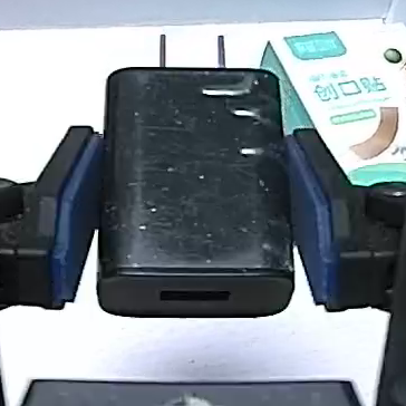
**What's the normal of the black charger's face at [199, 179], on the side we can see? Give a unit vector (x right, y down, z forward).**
x=0.02, y=-0.51, z=-0.86

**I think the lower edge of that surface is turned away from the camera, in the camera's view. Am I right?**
No

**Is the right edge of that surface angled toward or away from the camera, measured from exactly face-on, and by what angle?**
Away by 1°

